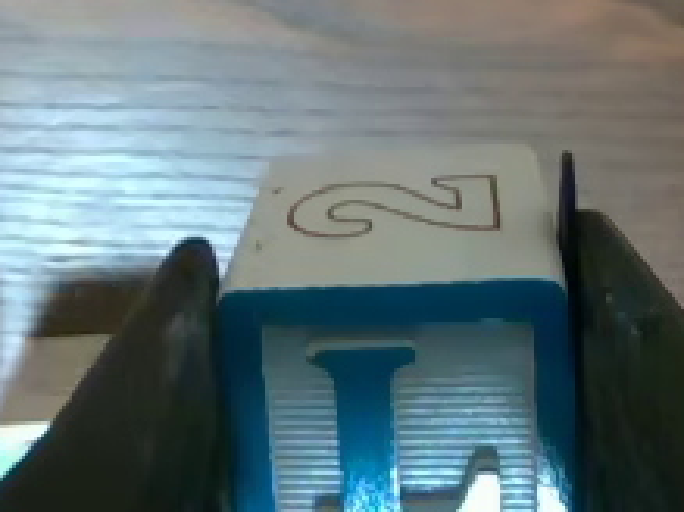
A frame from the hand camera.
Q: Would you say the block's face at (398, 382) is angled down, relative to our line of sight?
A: Yes
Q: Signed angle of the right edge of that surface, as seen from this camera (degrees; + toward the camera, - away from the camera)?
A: 2
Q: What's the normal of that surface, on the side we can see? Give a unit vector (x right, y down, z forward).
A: x=-0.08, y=0.44, z=-0.89
